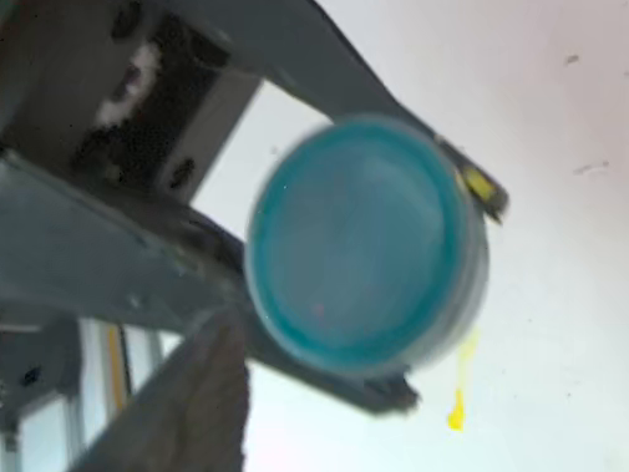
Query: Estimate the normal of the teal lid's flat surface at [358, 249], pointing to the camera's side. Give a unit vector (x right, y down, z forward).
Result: [-0.31, -0.14, -0.94]
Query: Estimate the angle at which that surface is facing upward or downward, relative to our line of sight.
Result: 8° up
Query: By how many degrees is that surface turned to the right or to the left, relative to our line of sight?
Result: 15° left
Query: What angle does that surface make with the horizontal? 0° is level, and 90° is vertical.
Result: 12°
